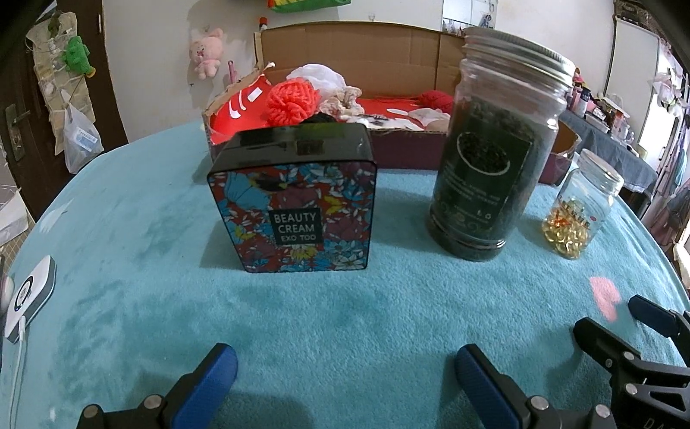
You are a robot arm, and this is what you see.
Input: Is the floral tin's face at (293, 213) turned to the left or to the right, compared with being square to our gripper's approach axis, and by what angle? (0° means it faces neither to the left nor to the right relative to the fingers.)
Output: Right by 3°.
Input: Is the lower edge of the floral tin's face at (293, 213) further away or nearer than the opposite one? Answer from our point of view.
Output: Further away.
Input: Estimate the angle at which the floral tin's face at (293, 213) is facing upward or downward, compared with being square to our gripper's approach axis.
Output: Down by 35°.
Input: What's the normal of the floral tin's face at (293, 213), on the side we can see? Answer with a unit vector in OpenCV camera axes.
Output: (0.05, 0.62, -0.78)
